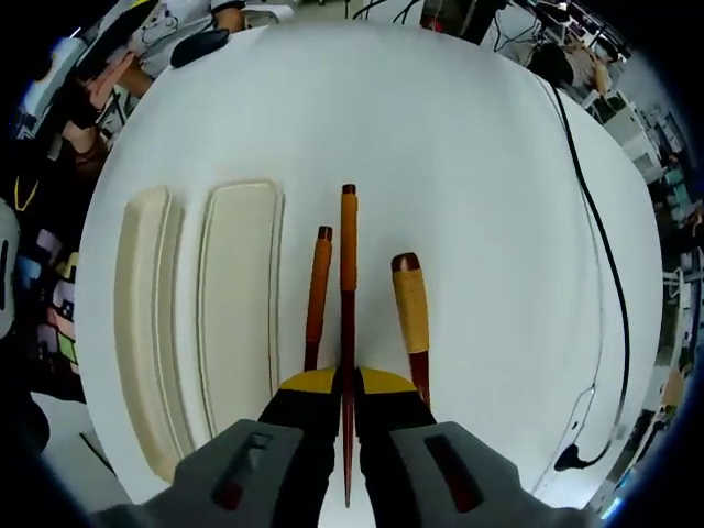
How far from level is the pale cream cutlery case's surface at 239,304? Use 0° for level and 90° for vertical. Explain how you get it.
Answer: Normal (right, down, forward): x=0.02, y=-0.15, z=-0.99
Up: x=0.02, y=-0.15, z=-0.99
Result: 0 degrees
